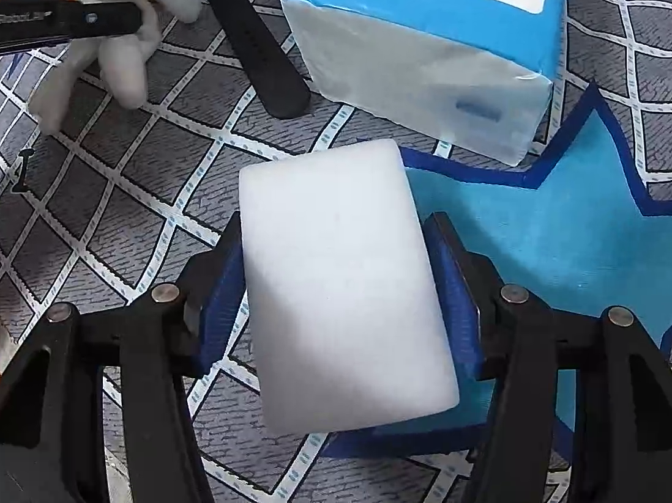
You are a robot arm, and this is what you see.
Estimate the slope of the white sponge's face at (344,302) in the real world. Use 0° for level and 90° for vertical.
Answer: 3°
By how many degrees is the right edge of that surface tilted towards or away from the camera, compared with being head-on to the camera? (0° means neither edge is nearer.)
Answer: towards the camera by 10°
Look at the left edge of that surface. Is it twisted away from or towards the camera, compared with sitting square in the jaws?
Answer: away from the camera
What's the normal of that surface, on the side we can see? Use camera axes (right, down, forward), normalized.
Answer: x=-0.20, y=-0.22, z=-0.95
